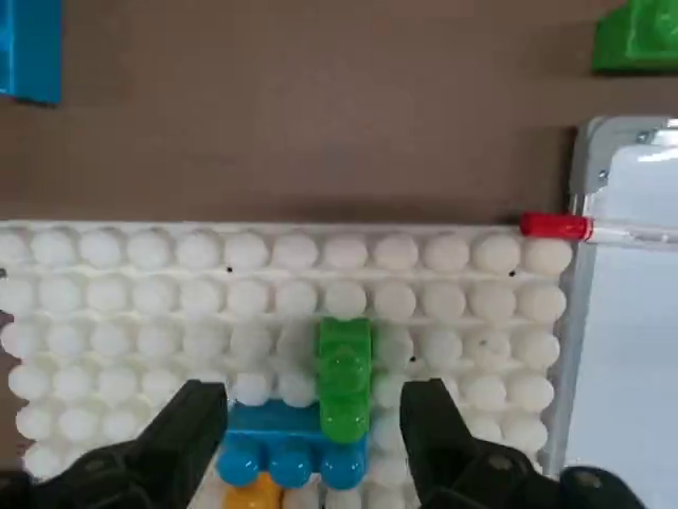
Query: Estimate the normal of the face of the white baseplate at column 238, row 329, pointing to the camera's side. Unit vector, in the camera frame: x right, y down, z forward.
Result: [-0.05, 0.21, -0.98]
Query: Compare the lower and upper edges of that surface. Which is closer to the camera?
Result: Upper.
